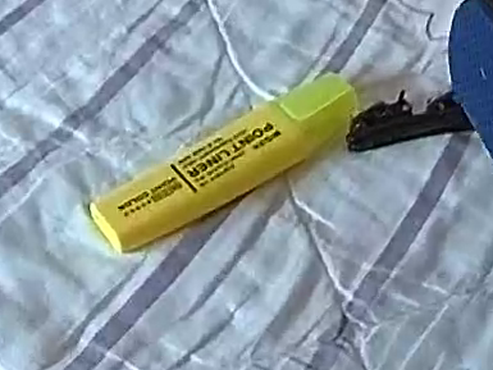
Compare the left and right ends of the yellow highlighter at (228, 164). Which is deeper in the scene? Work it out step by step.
Ends: right (352, 88); left (100, 232)
Axis, left to right (right, down, forward): (0.81, -0.49, 0.32)
Result: Right
